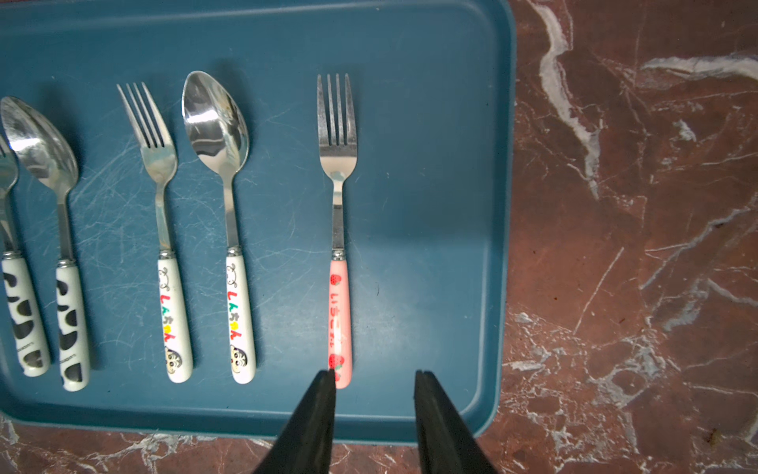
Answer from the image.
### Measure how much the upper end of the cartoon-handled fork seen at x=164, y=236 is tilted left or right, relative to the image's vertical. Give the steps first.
Ends: upper x=149, y=83; lower x=180, y=383
Result: left by 6°

